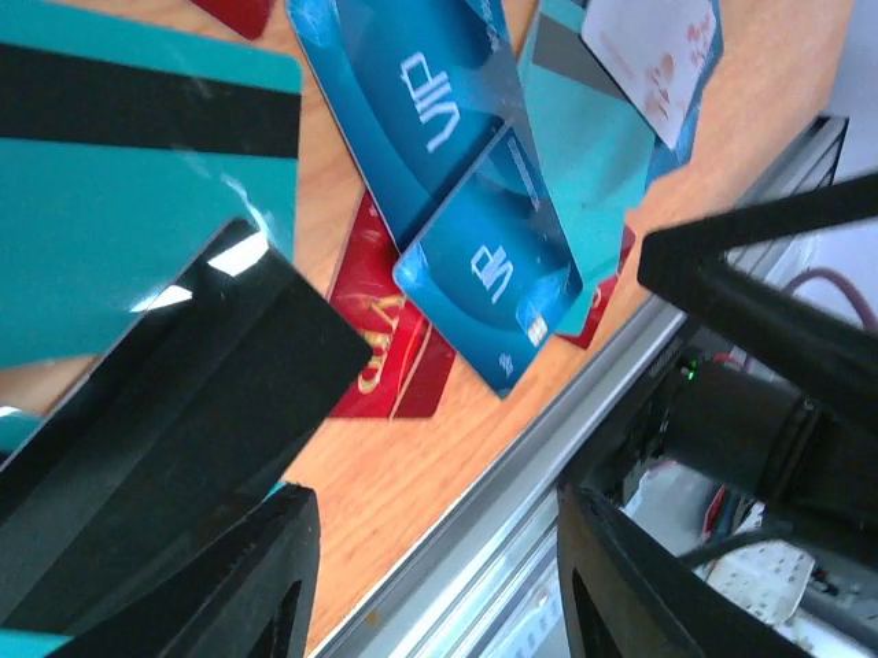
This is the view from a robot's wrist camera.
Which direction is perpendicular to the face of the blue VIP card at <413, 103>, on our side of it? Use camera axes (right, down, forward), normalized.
[0.68, 0.32, -0.67]
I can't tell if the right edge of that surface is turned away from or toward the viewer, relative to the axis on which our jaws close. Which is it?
Away.
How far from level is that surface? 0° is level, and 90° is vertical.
3 deg.
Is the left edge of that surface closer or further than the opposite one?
Closer.
